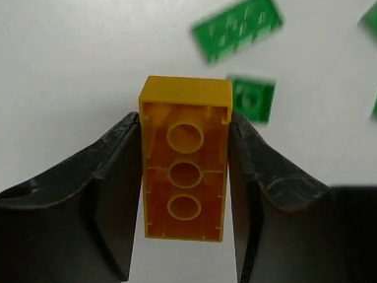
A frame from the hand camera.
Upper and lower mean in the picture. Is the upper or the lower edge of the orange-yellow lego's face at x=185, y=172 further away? Lower
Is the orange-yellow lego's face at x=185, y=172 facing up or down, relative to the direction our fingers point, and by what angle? Up by 30°
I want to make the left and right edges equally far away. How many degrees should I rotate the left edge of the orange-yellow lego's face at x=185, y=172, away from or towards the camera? Turn it towards the camera by 2°
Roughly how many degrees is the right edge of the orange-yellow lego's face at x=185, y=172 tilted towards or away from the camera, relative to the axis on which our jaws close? Away by 1°
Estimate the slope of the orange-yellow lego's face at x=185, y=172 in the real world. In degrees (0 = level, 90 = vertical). 16°
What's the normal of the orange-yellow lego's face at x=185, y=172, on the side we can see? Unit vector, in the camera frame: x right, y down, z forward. (-0.02, 0.50, -0.86)
